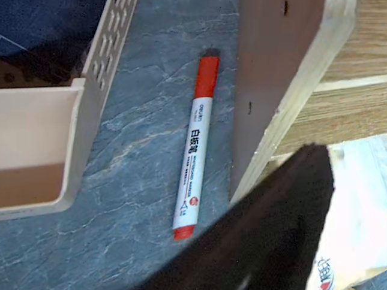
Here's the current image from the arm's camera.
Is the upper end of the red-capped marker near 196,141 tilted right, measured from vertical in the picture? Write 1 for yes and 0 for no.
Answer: 1
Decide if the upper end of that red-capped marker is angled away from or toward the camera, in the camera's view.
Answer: Away.
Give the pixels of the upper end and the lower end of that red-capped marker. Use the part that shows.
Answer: 208,56 and 182,240
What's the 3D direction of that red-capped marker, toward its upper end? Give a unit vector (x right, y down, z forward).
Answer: [0.01, -0.98, 0.20]
